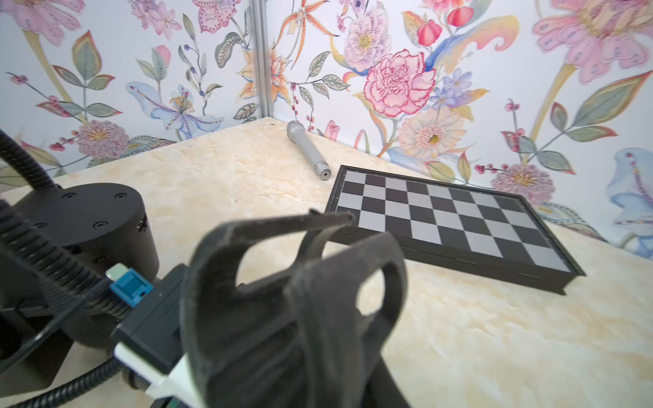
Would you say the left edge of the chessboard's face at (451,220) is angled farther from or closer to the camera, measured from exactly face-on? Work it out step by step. Normal (right, down, forward): x=0.08, y=-0.78, z=-0.62
Result: Closer.
